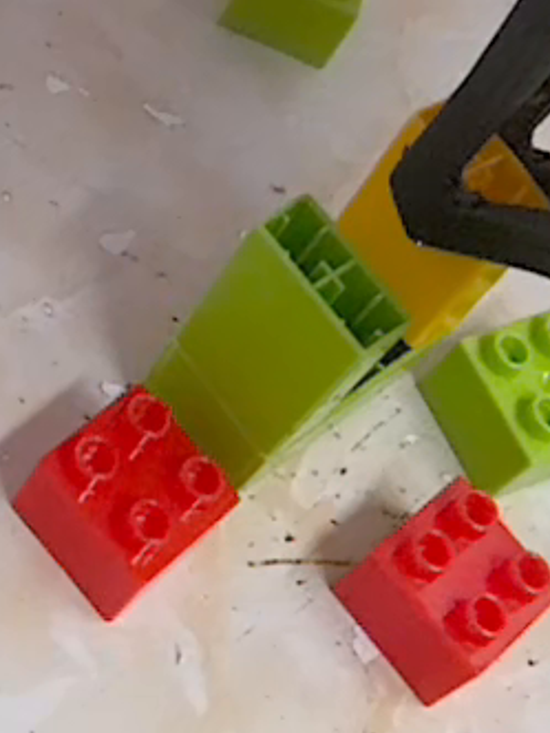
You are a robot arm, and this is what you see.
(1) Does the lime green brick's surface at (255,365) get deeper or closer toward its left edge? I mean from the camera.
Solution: Deeper.
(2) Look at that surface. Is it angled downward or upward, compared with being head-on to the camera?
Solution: Downward.
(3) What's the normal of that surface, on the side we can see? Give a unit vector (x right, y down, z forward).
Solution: x=-0.50, y=0.31, z=-0.81
